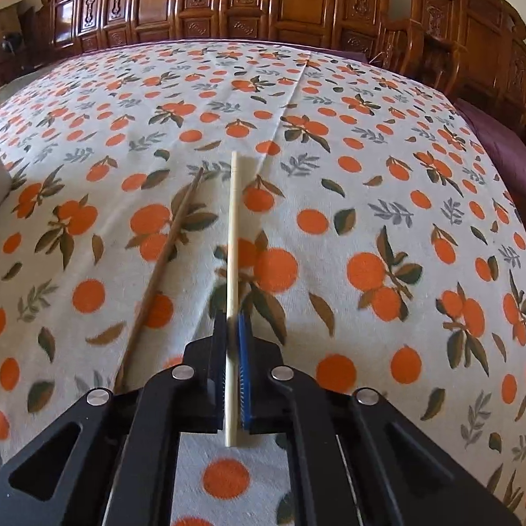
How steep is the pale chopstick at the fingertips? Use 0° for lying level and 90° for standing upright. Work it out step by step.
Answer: Ends: upper x=234, y=151; lower x=231, y=447
Axis, lower to upper (right, down, forward): x=-0.05, y=-0.85, z=0.53
Up: x=0.07, y=-0.53, z=-0.85
Result: 0°
